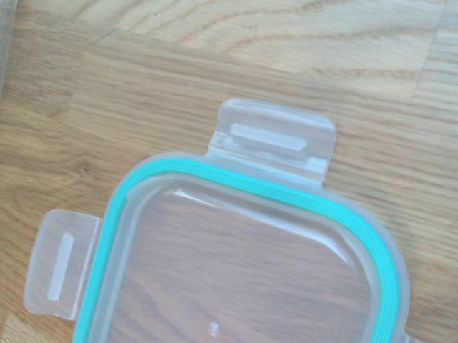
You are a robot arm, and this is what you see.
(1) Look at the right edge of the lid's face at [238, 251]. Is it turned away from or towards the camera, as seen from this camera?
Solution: towards the camera
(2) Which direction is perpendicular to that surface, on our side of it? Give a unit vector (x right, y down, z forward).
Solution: (-0.39, -0.04, -0.92)
